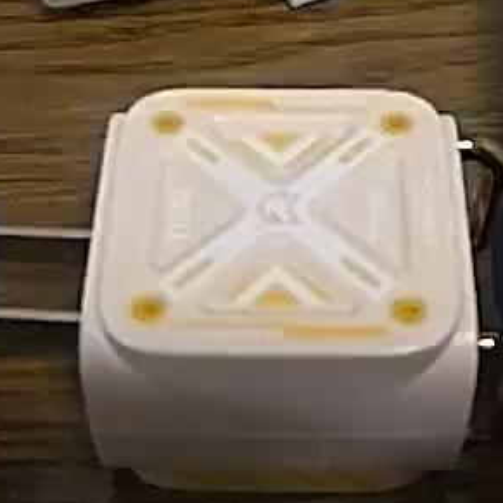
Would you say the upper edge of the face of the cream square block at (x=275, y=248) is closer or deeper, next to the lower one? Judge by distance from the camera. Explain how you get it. Normal (right, down, forward): (-0.04, -0.62, -0.78)
Result: Deeper.
